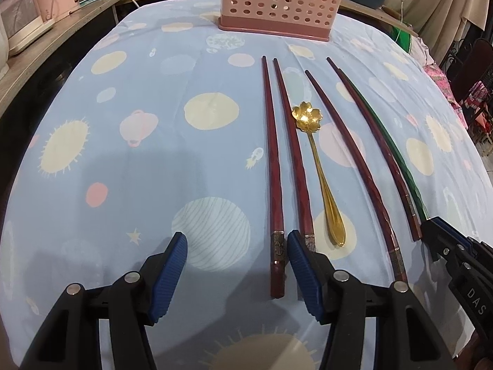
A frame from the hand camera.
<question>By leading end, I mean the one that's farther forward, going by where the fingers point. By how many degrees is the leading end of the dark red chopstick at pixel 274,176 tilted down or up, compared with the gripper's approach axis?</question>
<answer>46° up</answer>
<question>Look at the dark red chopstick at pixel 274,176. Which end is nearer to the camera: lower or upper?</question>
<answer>lower</answer>
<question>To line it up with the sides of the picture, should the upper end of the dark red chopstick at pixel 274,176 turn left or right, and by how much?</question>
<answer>turn it 3° right</answer>
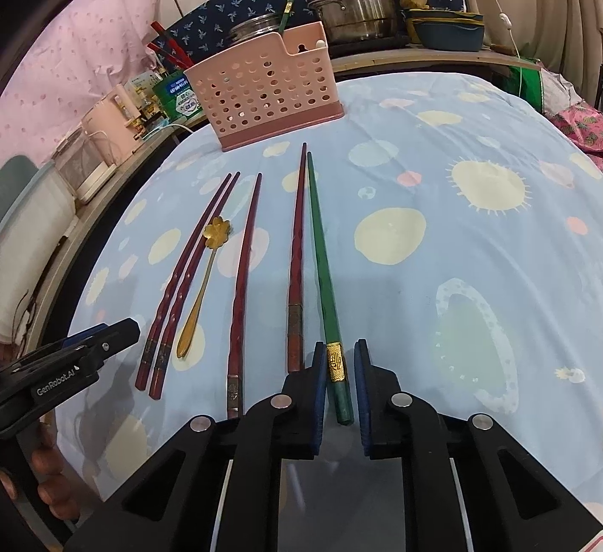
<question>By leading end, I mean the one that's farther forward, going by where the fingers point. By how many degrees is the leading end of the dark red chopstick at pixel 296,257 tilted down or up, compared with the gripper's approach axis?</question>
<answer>41° up</answer>
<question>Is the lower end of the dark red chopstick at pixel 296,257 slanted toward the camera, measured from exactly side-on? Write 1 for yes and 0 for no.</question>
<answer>1</answer>
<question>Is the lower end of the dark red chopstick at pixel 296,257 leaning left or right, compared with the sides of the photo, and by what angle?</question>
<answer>2° left</answer>
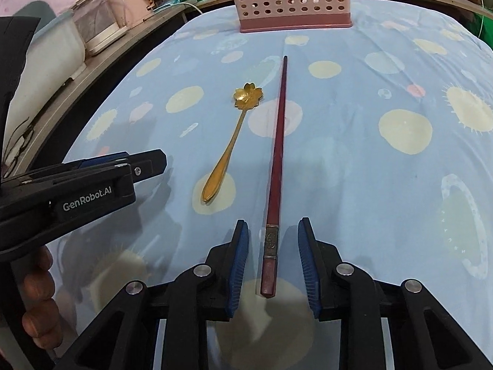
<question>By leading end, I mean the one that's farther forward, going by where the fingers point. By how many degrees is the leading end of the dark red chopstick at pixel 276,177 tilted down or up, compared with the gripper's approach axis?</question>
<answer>40° up</answer>
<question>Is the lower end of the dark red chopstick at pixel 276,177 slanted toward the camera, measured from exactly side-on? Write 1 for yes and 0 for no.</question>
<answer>1</answer>
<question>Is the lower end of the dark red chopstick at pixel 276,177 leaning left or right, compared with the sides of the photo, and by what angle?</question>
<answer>4° left</answer>
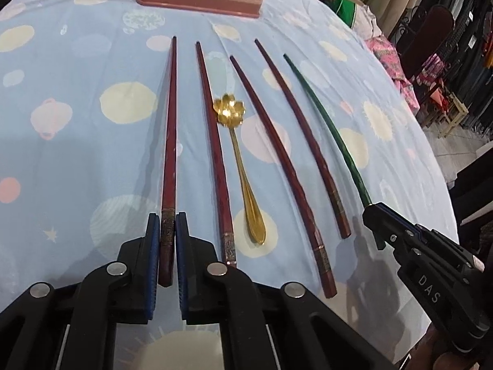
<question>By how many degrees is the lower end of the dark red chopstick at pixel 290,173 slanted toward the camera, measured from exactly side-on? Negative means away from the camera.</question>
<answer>21</answer>
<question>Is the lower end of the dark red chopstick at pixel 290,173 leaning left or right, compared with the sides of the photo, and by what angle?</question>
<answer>23° right</answer>
